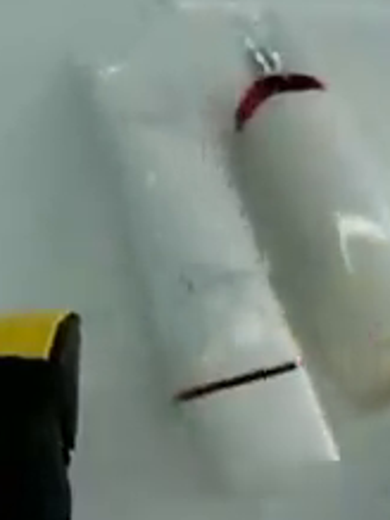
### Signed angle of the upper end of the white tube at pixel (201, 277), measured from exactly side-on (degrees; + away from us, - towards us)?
30

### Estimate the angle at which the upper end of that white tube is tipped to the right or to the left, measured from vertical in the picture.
22° left

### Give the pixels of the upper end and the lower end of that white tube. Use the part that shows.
(124, 67) and (292, 478)

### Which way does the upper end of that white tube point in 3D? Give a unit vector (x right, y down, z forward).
x=-0.32, y=-0.83, z=0.45

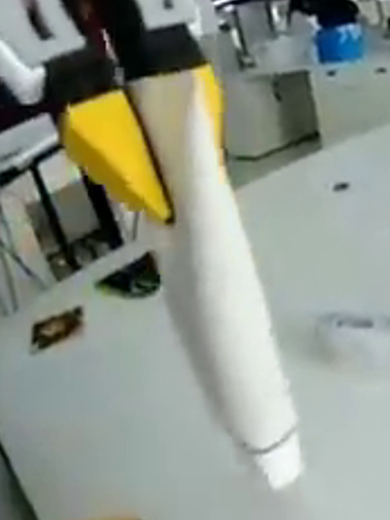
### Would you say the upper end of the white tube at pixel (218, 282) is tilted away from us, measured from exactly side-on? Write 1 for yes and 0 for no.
0

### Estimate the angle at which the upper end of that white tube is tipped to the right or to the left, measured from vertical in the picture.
15° left

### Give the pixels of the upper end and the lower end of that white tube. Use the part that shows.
(167, 75) and (278, 488)

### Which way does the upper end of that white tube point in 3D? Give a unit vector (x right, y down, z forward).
x=-0.25, y=-0.88, z=-0.40

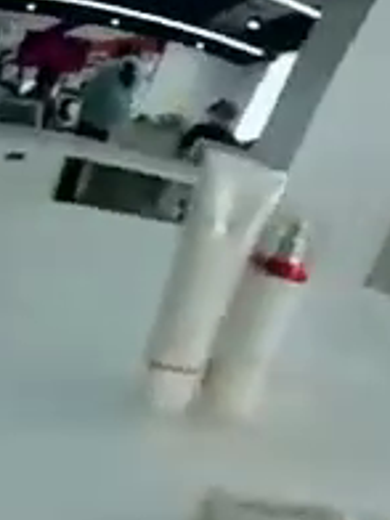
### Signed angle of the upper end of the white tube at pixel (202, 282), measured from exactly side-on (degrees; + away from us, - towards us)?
-13

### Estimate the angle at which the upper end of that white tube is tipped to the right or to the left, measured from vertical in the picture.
19° right

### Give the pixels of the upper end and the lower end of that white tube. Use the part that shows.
(248, 157) and (161, 410)

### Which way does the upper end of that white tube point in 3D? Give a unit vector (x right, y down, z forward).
x=0.29, y=-0.94, z=-0.18

